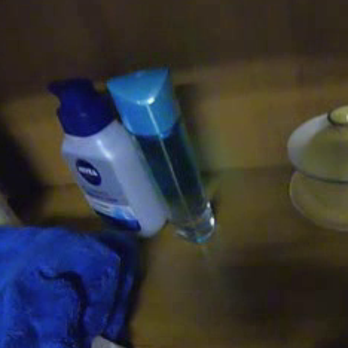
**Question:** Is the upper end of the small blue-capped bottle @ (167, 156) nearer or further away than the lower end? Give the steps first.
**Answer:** Ends: upper (135, 71); lower (204, 241)
Axis, lower to upper (right, down, forward): (-0.27, -0.72, -0.63)
Result: Nearer

